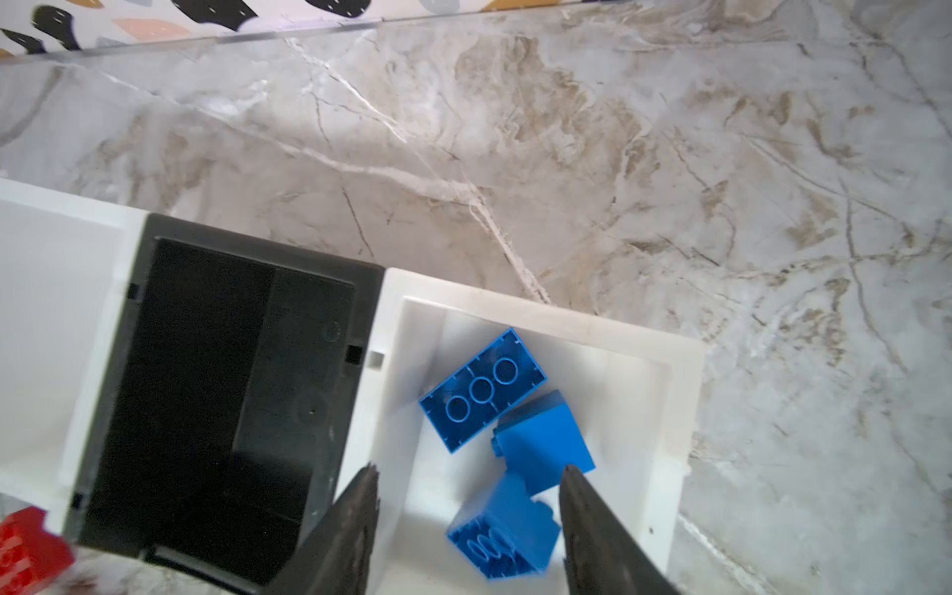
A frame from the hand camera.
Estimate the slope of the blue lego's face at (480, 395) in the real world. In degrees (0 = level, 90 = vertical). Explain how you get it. Normal (right, down, forward): (-0.10, -0.12, -0.99)
Up: (-0.14, -0.08, -0.99)
Result: 3°
